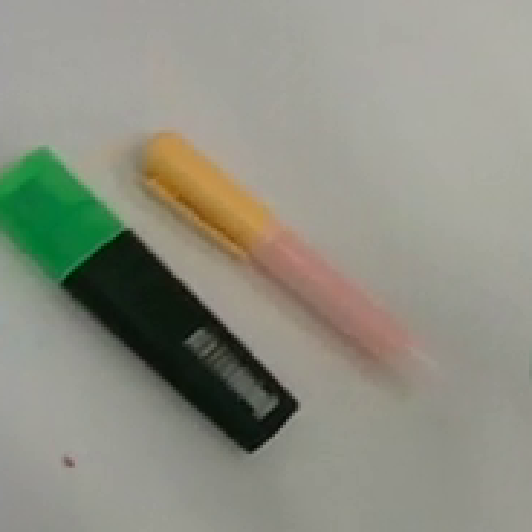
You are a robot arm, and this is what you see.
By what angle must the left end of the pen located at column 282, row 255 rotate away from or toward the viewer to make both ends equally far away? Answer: Turn it 7 degrees away from the viewer.
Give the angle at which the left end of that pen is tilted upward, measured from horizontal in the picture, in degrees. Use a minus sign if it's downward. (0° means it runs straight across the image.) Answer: 39
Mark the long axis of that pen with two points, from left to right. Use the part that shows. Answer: column 145, row 146 and column 407, row 356
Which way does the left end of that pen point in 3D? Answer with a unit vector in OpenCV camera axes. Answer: (-0.77, -0.63, -0.12)
